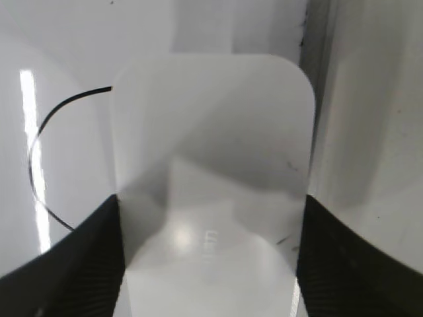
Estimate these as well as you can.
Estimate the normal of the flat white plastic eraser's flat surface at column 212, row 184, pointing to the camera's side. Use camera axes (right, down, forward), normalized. (-0.03, 0.33, -0.94)
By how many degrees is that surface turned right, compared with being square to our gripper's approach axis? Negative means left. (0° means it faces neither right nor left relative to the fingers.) -3
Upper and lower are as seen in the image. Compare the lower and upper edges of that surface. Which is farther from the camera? the lower edge
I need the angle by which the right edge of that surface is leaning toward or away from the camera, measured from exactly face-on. 2° toward the camera
